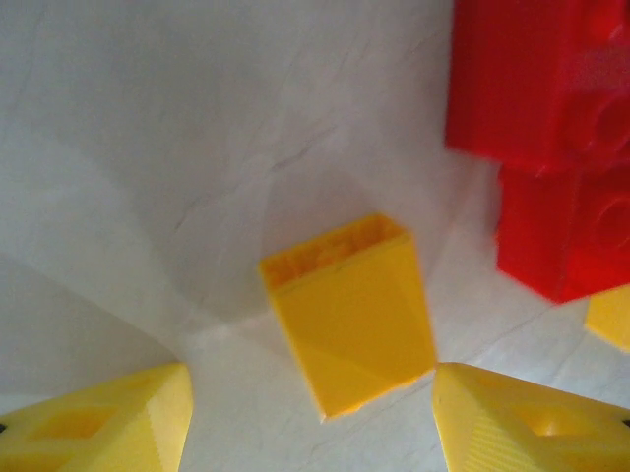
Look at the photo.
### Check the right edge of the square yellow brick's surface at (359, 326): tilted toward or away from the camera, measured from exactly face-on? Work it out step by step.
Normal (right, down, forward): [0.26, 0.35, -0.90]
Result: Away.

